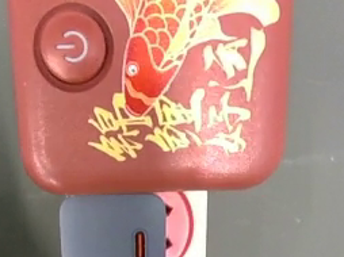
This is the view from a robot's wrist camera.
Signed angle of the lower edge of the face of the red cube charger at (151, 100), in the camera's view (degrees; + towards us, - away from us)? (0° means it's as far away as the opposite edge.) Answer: 6
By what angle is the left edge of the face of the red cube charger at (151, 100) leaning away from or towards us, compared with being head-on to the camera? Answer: 0°
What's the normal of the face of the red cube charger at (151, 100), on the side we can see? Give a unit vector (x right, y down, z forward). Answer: x=0.03, y=-0.05, z=-1.00
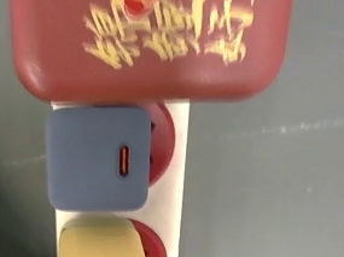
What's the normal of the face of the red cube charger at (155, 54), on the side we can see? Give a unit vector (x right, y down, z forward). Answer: x=0.07, y=0.15, z=-0.99
